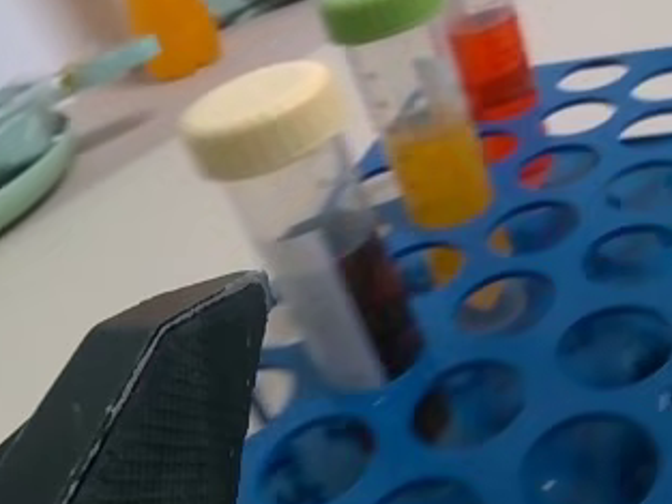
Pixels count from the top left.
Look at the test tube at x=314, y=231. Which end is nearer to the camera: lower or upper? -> the upper end
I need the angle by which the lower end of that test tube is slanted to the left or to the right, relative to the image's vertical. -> 24° to the right
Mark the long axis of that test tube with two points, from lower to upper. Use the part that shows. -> x=383, y=383 and x=244, y=74
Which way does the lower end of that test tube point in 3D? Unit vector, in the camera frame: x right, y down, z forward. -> [0.34, 0.79, 0.50]
